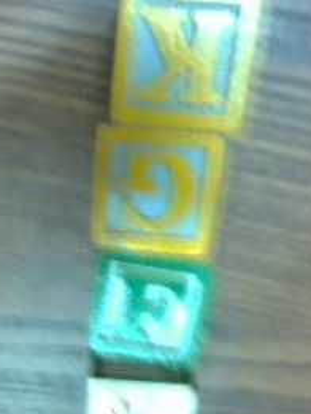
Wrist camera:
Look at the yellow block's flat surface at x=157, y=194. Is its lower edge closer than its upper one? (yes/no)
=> No.
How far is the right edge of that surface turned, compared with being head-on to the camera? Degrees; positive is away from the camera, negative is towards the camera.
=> 2
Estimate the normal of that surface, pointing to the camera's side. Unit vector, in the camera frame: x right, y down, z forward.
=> x=0.02, y=0.20, z=-0.98
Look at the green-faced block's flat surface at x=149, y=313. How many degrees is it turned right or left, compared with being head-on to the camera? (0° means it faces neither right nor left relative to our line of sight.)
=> 1° right.
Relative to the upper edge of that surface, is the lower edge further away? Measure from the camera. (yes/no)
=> Yes.
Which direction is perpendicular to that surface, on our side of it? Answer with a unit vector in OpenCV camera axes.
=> x=0.03, y=0.20, z=-0.98
